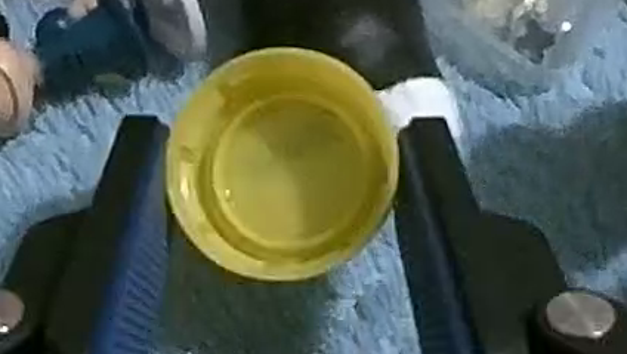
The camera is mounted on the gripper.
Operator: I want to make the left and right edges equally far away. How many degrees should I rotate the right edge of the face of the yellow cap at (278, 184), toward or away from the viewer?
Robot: turn it 4 degrees toward the viewer
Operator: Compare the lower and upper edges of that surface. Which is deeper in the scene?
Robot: upper
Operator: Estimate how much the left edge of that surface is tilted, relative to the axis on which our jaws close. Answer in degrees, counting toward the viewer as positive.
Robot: 4
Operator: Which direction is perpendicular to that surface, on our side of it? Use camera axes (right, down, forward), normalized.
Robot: [0.11, -0.21, -0.97]
